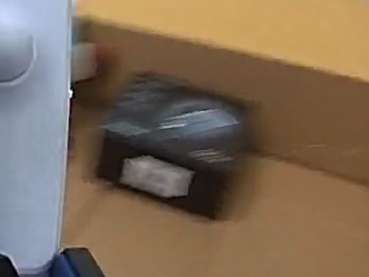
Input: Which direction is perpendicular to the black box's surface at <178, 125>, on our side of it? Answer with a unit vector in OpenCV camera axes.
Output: [0.21, -0.81, -0.56]
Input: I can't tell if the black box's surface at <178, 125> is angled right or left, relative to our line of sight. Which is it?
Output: Right
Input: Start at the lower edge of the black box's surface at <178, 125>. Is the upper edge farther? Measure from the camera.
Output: Yep
